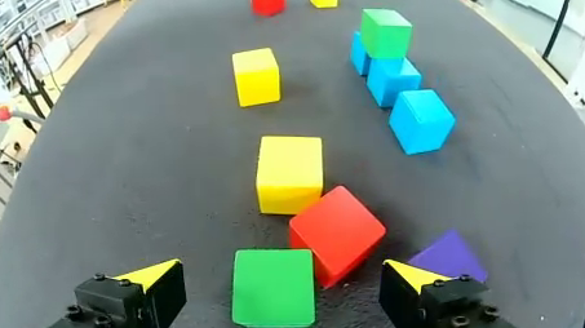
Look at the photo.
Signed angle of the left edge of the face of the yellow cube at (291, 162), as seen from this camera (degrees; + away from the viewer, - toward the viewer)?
1

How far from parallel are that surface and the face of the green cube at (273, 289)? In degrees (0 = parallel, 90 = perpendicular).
1°.

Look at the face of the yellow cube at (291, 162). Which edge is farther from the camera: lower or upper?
The upper edge.

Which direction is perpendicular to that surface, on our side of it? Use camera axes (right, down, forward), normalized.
x=-0.01, y=-0.60, z=-0.80

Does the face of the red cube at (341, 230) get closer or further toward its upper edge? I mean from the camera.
Further.

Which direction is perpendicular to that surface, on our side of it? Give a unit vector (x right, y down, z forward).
x=0.00, y=-0.60, z=-0.80

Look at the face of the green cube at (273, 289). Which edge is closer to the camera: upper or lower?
The lower edge.

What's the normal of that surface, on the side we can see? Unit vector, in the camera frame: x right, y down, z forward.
x=-0.01, y=-0.58, z=-0.81

